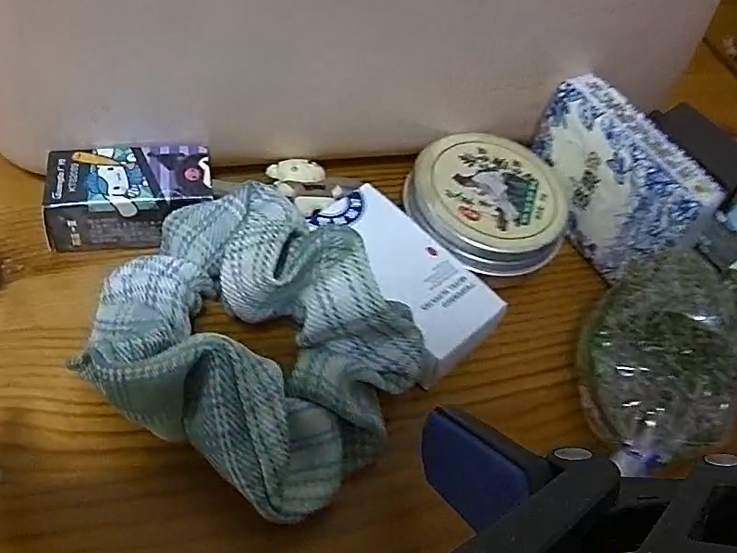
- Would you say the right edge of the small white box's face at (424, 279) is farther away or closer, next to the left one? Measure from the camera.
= farther away
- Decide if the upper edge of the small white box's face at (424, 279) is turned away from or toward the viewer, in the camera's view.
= away
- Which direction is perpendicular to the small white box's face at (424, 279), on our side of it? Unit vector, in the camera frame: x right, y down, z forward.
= x=0.18, y=-0.63, z=-0.75
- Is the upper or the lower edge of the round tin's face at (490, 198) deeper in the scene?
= upper
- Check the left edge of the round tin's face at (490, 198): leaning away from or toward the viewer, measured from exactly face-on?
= toward
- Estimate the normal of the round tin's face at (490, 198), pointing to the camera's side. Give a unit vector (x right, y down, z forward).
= x=0.16, y=-0.60, z=-0.78
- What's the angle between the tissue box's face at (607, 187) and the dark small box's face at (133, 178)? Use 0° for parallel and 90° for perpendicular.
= 83 deg
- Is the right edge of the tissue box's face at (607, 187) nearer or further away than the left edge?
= nearer
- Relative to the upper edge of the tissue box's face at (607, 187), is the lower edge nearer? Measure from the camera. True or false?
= false
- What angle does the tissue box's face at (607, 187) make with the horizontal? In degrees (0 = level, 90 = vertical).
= 83 deg
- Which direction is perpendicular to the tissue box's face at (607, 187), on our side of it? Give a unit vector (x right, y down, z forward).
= x=-0.81, y=0.24, z=-0.53
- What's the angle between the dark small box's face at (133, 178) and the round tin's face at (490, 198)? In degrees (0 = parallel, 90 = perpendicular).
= 1 deg
